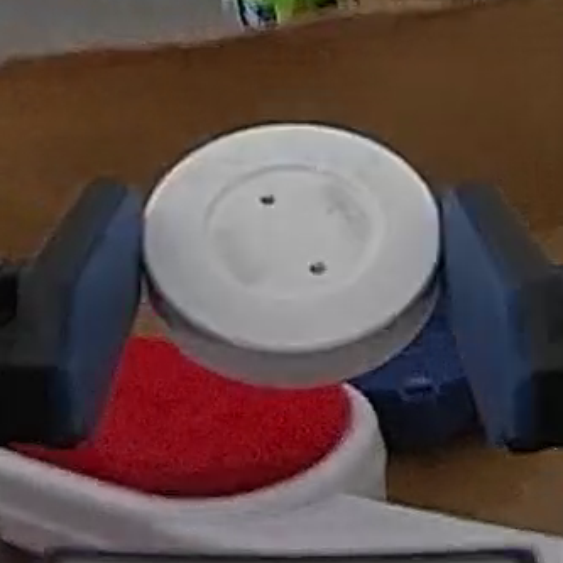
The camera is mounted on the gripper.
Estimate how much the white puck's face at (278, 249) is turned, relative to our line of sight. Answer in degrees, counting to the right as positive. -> -4
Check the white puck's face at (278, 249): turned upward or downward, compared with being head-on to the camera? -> upward
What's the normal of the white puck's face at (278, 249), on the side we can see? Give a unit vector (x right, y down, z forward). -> [-0.04, -0.64, -0.77]
